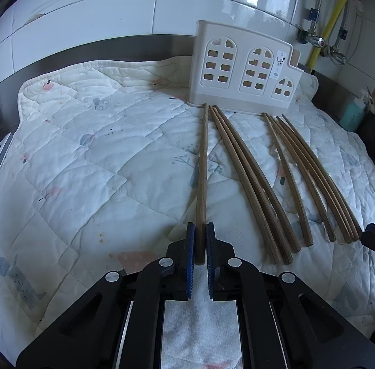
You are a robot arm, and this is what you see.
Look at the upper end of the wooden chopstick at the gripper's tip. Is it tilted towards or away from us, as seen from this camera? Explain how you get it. Ends: upper (205, 103); lower (198, 264)
Axis, lower to upper (right, down, forward): (0.09, -0.77, 0.64)
Result: Away from us.
